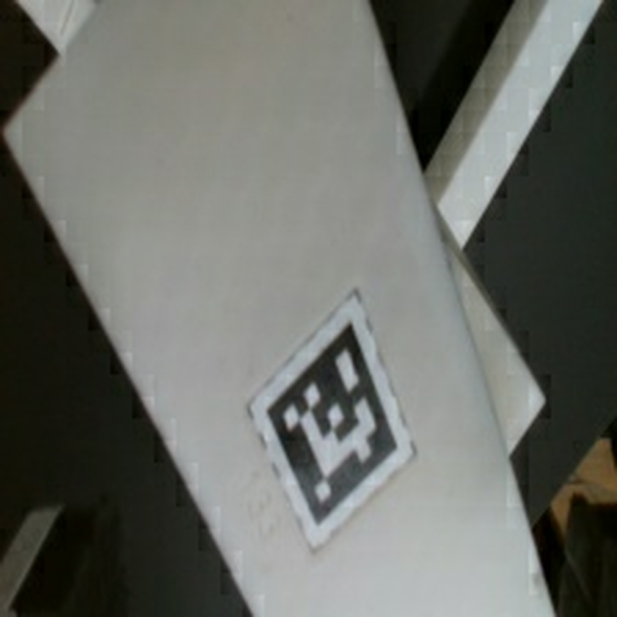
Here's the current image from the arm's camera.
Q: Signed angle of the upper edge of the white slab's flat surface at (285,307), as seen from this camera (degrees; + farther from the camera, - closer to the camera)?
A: -23
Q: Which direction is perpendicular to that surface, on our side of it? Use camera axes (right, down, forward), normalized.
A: x=0.04, y=0.38, z=-0.92
